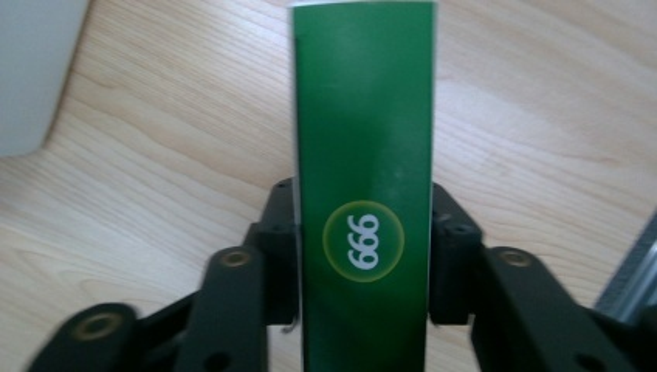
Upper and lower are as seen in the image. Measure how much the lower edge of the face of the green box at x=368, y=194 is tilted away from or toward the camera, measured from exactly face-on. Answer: Away from the camera by 11 deg
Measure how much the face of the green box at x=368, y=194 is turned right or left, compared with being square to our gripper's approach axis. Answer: Left by 2 deg
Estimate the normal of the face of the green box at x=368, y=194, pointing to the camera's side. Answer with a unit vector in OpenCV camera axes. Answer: [-0.03, 0.16, -0.99]
